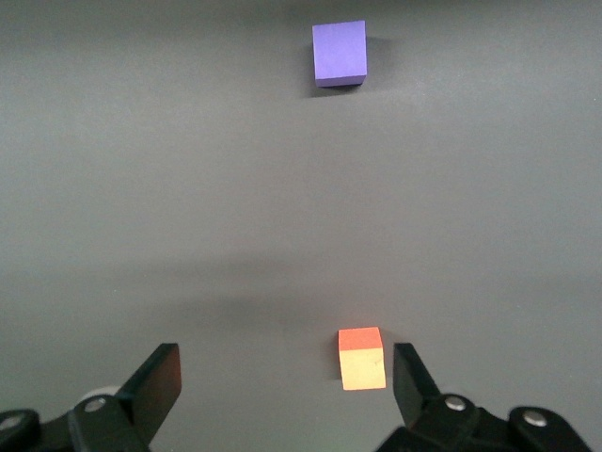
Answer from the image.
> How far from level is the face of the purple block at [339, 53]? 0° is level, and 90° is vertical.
1°
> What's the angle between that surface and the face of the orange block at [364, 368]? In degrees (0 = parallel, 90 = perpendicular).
2°
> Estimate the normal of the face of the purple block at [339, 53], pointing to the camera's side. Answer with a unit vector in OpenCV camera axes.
[-0.10, 0.21, -0.97]
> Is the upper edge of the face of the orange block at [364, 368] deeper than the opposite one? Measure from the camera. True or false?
false
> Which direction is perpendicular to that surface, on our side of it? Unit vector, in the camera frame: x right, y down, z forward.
[-0.08, 0.19, -0.98]
